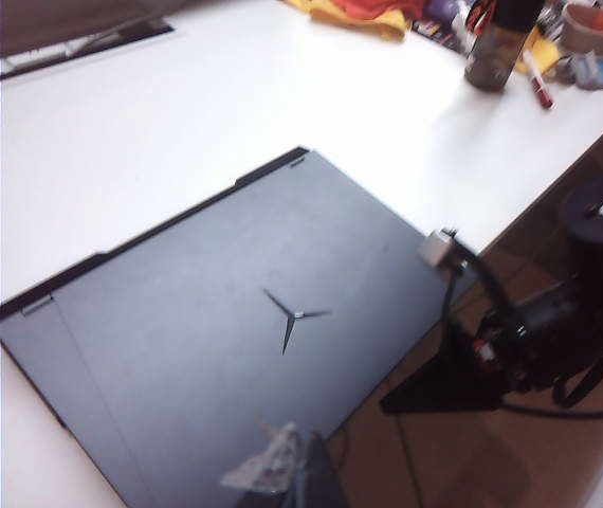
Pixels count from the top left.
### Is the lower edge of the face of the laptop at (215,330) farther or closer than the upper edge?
closer

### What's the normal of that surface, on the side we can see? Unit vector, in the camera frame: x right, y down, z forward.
(0.12, -0.62, -0.78)

